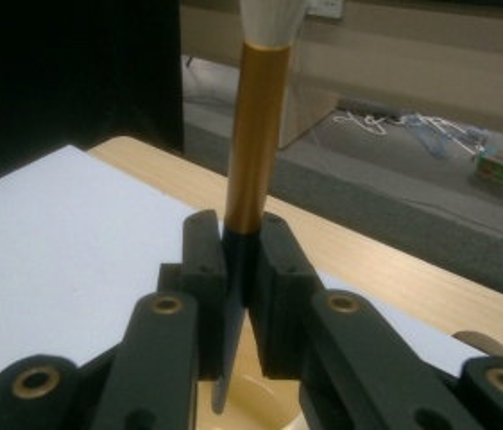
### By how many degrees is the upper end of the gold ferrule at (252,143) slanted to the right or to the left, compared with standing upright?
Right by 4 degrees.

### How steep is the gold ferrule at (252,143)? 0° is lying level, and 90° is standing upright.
84 degrees.

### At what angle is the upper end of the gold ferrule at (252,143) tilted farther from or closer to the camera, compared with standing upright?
Farther by 4 degrees.

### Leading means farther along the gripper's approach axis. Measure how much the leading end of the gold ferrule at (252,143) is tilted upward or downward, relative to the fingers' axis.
Down by 73 degrees.

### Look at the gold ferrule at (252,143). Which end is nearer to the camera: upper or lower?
Upper.

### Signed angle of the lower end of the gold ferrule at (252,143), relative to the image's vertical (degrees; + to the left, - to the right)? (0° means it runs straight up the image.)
8

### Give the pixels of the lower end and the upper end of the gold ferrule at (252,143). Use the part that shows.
(239,232) and (266,45)

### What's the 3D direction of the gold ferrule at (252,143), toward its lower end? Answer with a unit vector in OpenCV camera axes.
x=-0.13, y=0.82, z=0.56

